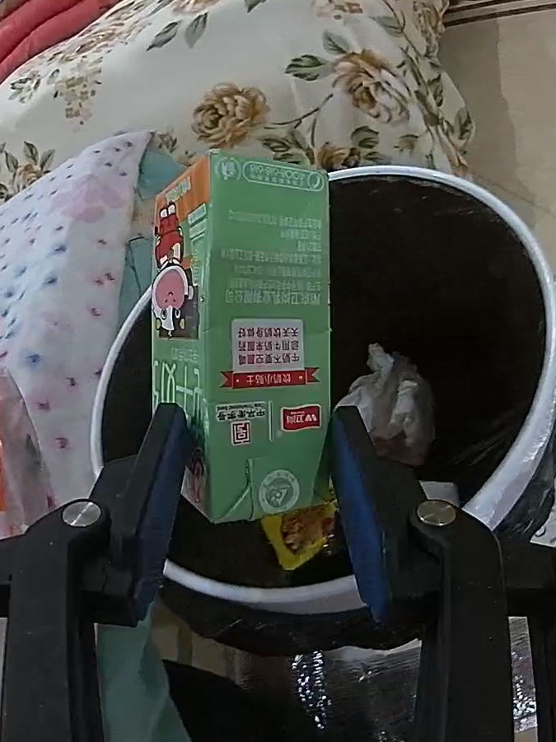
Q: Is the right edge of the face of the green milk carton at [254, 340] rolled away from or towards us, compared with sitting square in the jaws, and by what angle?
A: 18 degrees away
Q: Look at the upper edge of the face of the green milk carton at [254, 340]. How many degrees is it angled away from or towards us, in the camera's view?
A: 1 degree towards
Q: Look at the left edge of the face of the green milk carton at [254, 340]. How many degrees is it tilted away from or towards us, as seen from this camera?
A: 18 degrees towards
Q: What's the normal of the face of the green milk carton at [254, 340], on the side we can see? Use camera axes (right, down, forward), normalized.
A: x=0.35, y=0.07, z=-0.93
